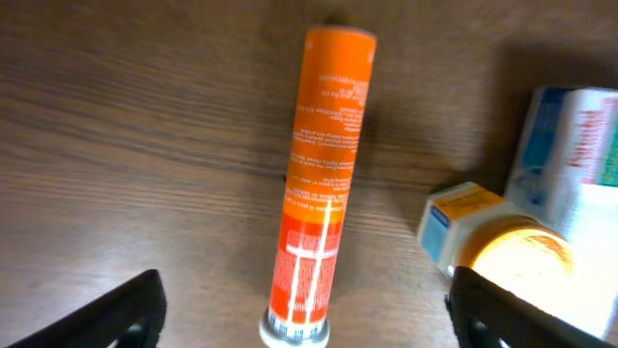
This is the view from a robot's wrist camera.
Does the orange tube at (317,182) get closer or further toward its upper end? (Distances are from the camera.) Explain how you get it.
Ends: upper (341,26); lower (292,341)
Axis, lower to upper (right, down, forward): [0.14, -0.96, -0.23]
Result: closer

